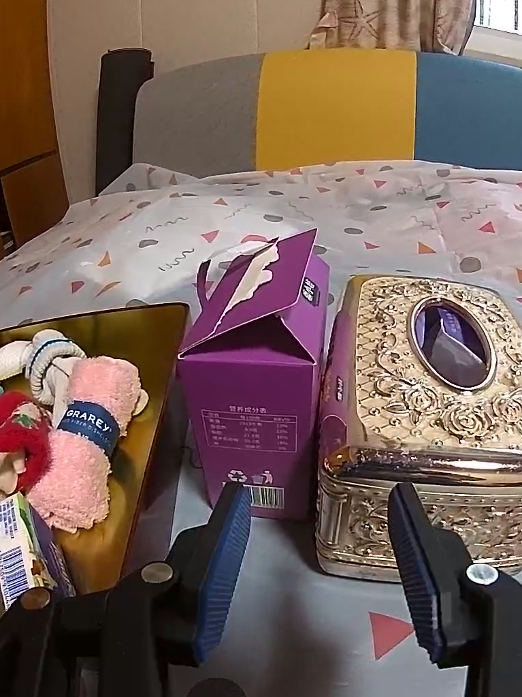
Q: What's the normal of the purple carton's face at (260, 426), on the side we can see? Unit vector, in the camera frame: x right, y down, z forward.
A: x=-0.14, y=0.56, z=-0.82
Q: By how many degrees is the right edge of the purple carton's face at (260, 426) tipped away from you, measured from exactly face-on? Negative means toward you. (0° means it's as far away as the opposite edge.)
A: -10
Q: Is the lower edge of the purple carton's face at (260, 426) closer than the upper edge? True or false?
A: False
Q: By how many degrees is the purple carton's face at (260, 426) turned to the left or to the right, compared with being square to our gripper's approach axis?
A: To the left by 2°
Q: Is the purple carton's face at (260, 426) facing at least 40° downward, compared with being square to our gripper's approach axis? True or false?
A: False
